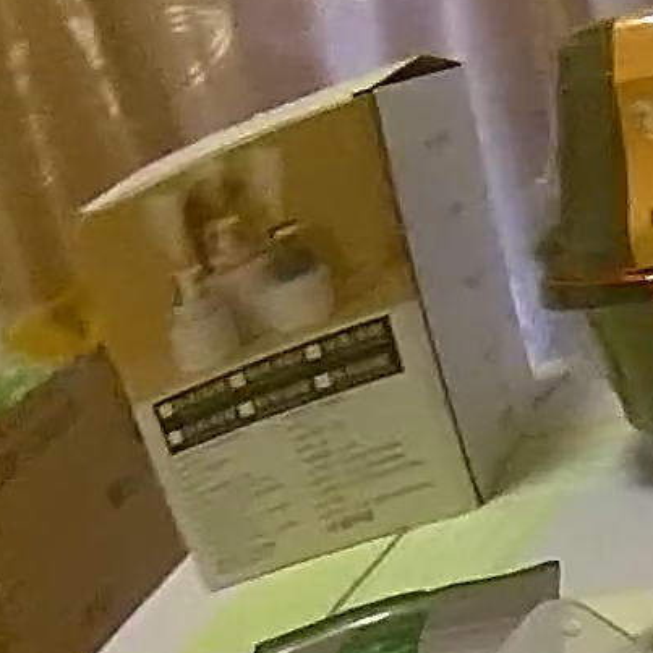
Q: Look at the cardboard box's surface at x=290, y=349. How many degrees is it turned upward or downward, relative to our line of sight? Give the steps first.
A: Normal (right, down, forward): (-0.32, 0.27, -0.91)
Result: down by 18°
